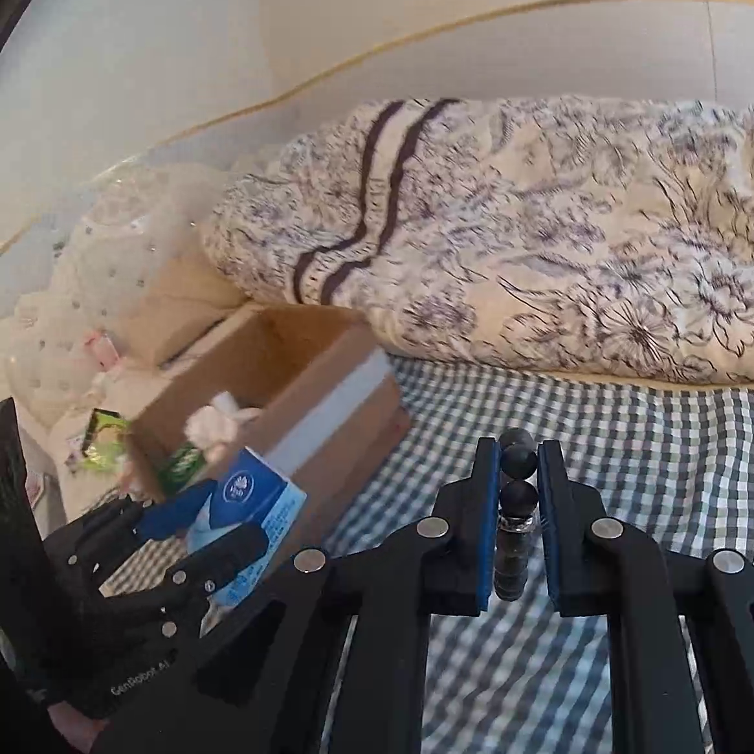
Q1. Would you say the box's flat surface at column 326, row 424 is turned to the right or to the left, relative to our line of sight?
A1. right

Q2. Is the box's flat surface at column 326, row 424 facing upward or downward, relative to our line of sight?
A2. down

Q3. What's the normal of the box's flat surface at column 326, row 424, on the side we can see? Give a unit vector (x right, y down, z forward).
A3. [0.71, 0.10, -0.70]

